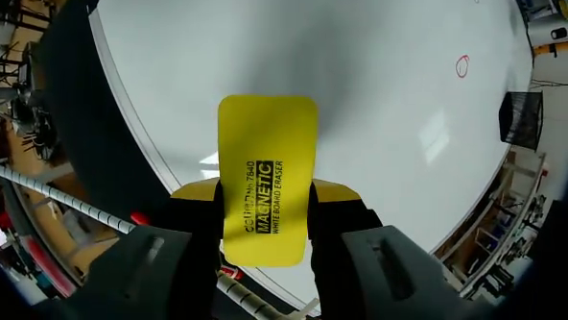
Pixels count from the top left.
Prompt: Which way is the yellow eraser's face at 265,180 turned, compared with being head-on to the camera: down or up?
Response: down

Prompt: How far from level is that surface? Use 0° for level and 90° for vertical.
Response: 4 degrees

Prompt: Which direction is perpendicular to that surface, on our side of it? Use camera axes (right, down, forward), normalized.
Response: [0.10, 0.28, -0.96]

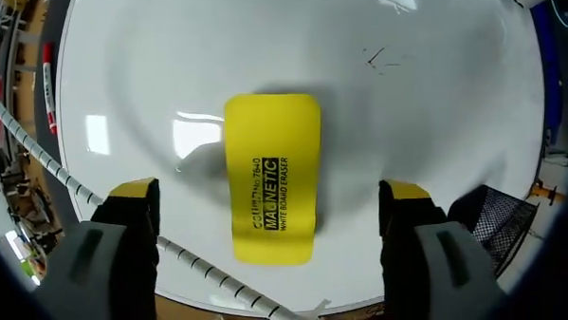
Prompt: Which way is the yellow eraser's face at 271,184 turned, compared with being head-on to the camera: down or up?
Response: down

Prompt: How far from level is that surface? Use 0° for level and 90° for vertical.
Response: 2 degrees

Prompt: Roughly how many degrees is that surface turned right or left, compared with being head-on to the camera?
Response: left by 5 degrees

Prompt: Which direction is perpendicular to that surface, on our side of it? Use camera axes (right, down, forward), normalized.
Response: [-0.02, 0.26, -0.96]

